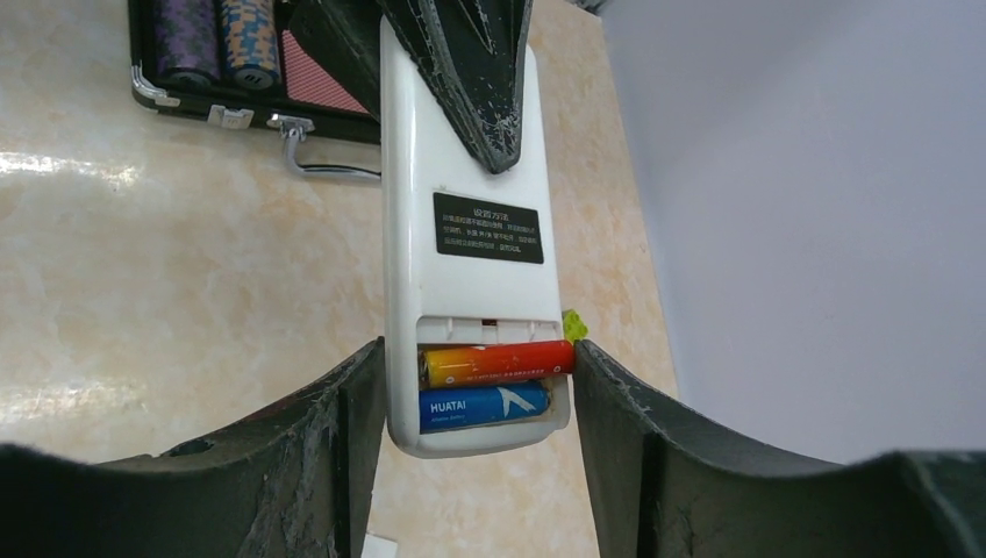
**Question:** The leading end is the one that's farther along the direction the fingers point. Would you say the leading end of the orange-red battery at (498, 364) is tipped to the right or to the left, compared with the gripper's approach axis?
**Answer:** Right

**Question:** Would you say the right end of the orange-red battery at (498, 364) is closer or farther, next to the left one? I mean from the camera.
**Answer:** Farther

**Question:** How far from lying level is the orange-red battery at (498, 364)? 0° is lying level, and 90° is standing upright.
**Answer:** 11°

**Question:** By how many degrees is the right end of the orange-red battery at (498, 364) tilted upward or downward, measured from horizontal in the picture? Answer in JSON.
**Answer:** {"direction": "up", "degrees": 6}

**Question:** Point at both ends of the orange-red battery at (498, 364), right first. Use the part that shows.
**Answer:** (574, 356) and (421, 372)

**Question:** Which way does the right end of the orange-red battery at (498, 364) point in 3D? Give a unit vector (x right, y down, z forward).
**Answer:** (0.89, -0.02, 0.45)

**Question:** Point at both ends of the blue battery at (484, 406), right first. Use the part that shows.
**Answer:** (549, 399) and (420, 412)

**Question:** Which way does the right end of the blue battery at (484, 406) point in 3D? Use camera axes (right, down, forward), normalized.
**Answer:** (0.86, 0.04, 0.50)

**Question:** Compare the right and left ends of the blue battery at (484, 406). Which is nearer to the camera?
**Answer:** The left end

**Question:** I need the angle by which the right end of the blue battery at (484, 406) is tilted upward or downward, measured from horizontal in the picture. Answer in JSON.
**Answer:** {"direction": "up", "degrees": 6}

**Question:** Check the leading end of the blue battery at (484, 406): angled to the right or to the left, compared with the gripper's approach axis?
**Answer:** Right

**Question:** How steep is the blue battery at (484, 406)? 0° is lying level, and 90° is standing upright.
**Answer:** 7°

